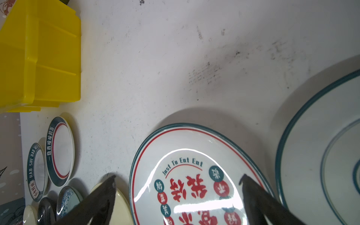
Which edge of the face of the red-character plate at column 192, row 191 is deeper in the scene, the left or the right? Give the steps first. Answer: Normal (right, down, forward): [-0.45, 0.04, -0.89]
Result: The left edge.
